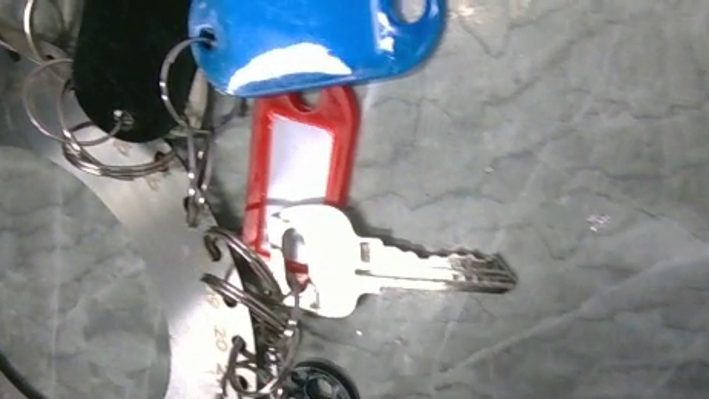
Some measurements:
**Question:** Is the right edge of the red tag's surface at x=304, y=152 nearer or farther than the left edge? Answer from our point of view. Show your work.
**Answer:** Normal (right, down, forward): [-0.41, 0.22, -0.89]
Result: Nearer

